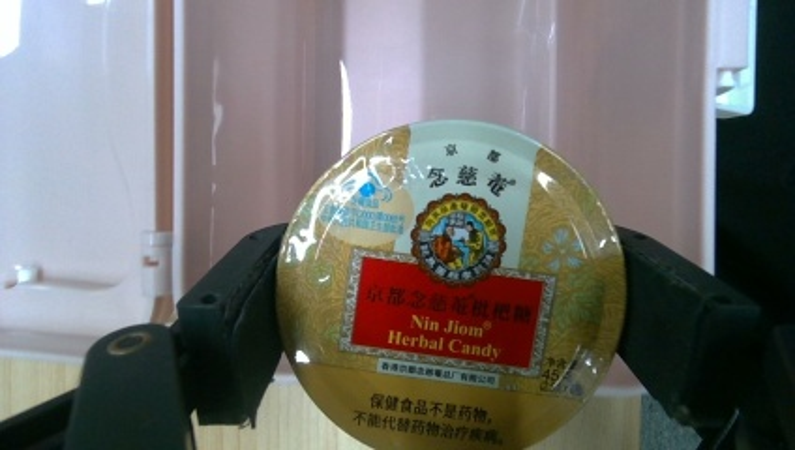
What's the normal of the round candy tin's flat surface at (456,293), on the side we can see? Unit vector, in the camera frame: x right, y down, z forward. (-0.02, 0.04, -1.00)
